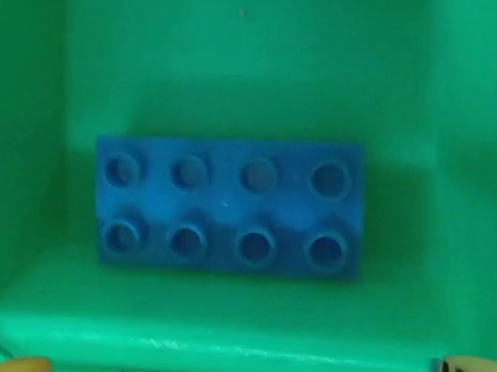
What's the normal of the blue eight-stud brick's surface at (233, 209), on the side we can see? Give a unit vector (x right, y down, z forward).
(-0.16, 0.11, -0.98)

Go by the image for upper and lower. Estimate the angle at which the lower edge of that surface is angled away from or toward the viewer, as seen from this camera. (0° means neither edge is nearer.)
Away by 9 deg

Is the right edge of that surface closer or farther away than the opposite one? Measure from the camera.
Closer

